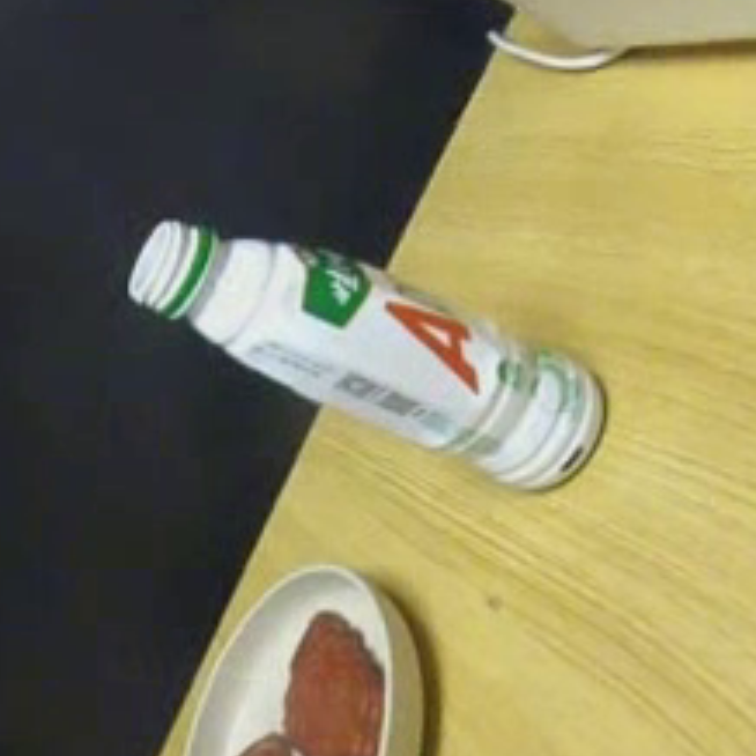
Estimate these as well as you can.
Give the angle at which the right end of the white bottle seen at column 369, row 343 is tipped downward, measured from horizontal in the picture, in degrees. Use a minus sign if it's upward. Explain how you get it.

Ends: right column 589, row 448; left column 141, row 252
Result: 24

